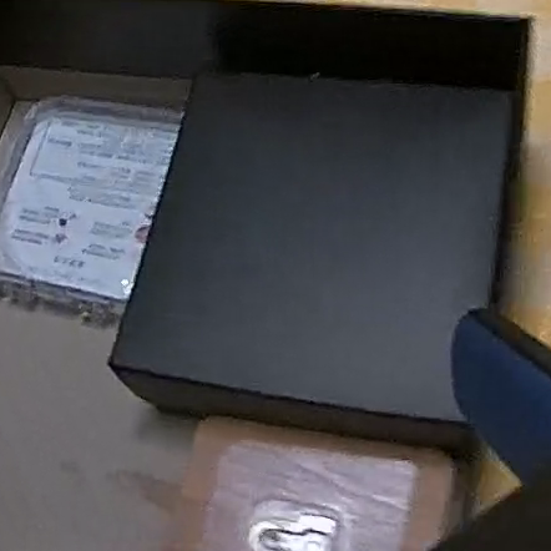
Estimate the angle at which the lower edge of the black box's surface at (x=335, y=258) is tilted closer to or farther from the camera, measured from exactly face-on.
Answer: Closer by 21 degrees.
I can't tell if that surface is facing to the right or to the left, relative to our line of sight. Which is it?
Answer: Left.
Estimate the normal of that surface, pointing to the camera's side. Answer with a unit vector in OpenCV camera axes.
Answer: x=-0.21, y=-0.34, z=-0.91
